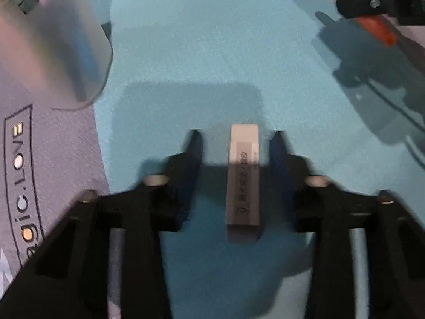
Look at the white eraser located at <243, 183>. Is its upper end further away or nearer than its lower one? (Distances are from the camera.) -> Further away.
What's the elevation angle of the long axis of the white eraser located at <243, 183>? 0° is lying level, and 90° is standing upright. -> 12 deg.
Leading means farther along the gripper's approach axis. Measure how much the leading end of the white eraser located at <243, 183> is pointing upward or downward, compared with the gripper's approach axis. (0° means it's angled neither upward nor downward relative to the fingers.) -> 30 deg up.
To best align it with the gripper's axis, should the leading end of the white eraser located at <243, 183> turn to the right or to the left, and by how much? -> Turn it 3 deg left.
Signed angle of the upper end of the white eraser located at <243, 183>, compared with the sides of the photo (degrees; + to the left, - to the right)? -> -2
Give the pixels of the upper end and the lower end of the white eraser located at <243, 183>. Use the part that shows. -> <245, 124> and <241, 242>
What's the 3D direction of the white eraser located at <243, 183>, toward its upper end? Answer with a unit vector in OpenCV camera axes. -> (0.11, -0.91, 0.41)
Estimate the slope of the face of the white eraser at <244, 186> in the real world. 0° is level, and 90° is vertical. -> 13 deg.
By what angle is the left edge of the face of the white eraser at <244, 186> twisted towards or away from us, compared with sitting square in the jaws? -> 1 deg away.
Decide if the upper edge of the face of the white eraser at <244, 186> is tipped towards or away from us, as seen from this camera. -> Away.
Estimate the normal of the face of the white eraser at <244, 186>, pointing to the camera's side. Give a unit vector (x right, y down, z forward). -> (-0.10, -0.43, -0.90)
